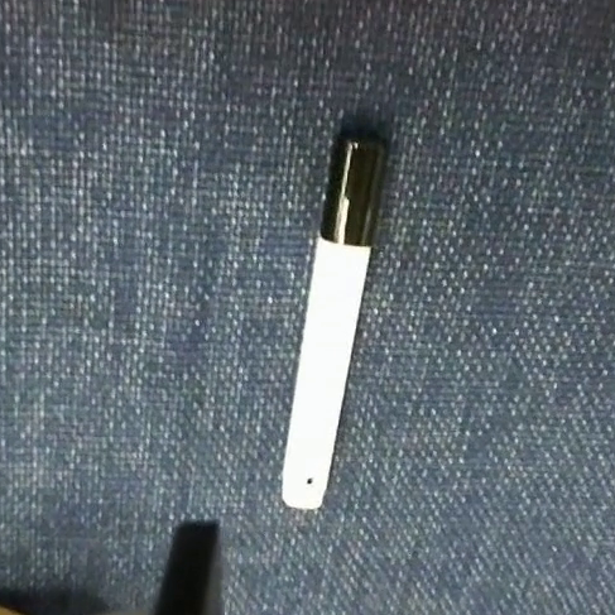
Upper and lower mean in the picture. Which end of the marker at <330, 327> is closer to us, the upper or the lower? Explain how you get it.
Ends: upper <363, 135>; lower <298, 508>
Axis, lower to upper (right, down, forward): (0.15, -0.92, -0.36)
Result: upper
